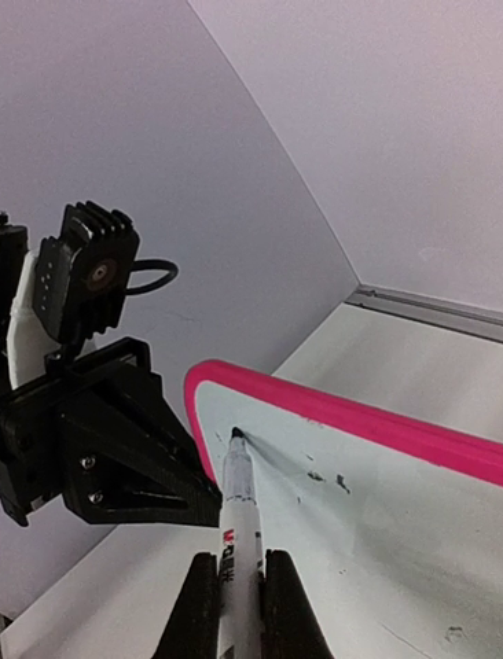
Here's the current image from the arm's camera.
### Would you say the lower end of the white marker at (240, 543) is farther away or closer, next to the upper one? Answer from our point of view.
Closer.

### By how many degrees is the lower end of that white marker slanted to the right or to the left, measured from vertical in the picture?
To the right by 1 deg.

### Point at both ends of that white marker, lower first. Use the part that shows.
(242, 658) and (238, 429)

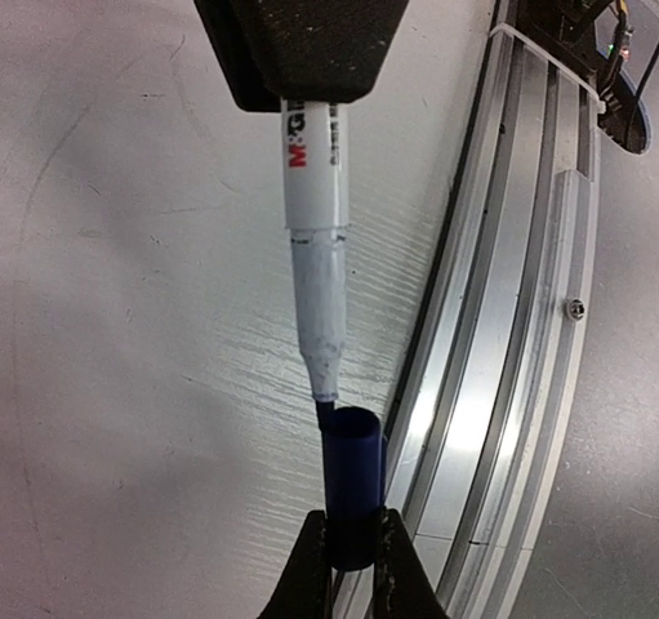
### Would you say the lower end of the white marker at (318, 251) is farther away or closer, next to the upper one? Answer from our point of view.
Farther away.

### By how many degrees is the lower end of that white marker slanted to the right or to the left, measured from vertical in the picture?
To the right by 1 deg.

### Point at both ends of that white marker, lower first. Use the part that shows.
(321, 402) and (318, 99)

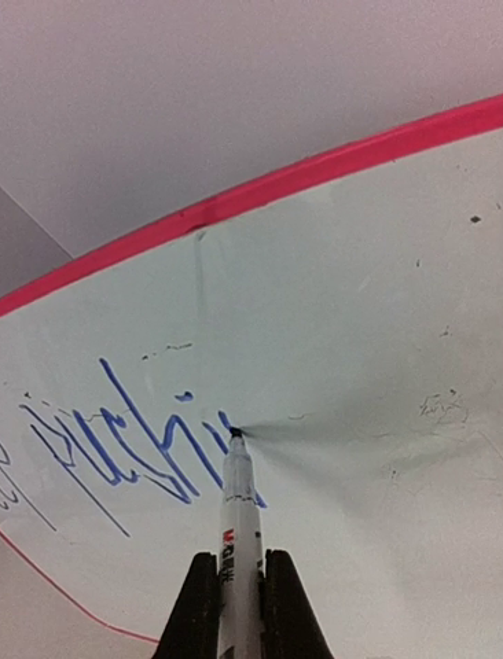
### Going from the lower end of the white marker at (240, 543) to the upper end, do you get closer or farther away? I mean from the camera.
Farther away.

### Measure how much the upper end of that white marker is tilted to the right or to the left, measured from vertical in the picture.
0 deg.

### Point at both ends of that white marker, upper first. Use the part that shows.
(240, 429) and (240, 658)

